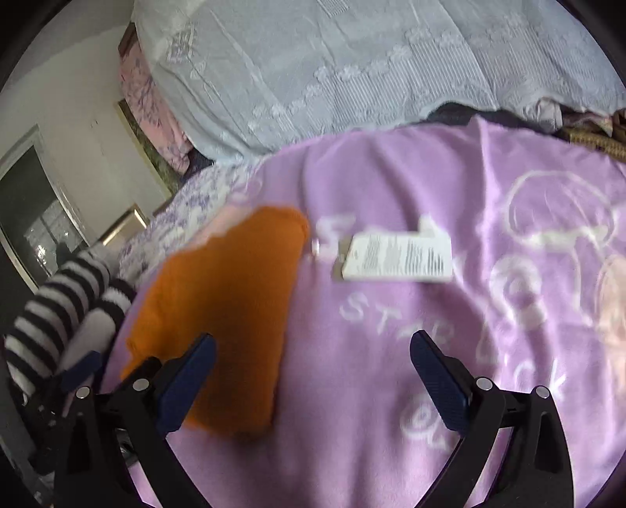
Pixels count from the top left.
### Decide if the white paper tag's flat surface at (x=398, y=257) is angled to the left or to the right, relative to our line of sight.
Left.

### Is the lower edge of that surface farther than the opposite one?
Nope.

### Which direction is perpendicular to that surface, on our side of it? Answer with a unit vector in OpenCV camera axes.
x=-0.40, y=-0.66, z=-0.64

